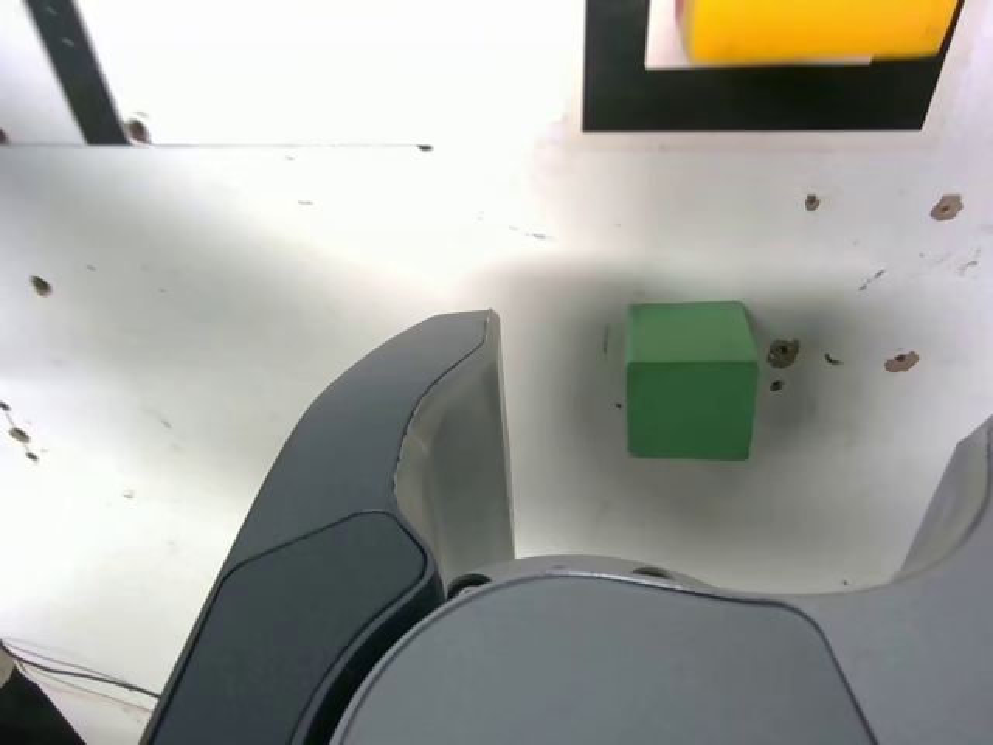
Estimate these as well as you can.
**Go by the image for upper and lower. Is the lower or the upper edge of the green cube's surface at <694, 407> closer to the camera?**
the upper edge

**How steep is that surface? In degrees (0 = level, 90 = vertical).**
2°

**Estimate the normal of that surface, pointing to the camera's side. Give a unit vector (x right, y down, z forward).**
(-0.19, 0.51, -0.84)

